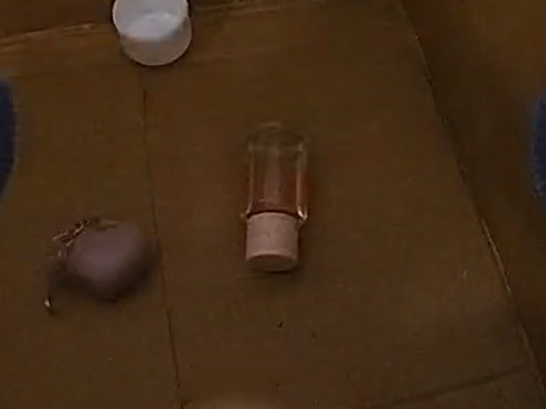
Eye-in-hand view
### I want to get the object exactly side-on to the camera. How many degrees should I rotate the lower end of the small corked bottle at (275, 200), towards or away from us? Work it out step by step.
Ends: lower (270, 273); upper (279, 126)
Axis, upper to lower (right, down, forward): (-0.04, 0.77, -0.63)
Result: Turn it 40° away from us

